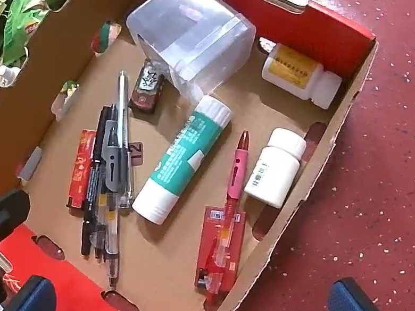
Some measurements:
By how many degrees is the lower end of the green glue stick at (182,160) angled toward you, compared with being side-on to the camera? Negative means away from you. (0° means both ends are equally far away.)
1
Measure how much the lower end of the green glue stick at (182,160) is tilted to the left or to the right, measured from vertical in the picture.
left by 33 degrees
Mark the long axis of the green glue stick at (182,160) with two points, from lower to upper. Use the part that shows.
(145,219) and (220,101)
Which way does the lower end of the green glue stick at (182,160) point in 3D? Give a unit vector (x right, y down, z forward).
x=-0.54, y=0.84, z=-0.08
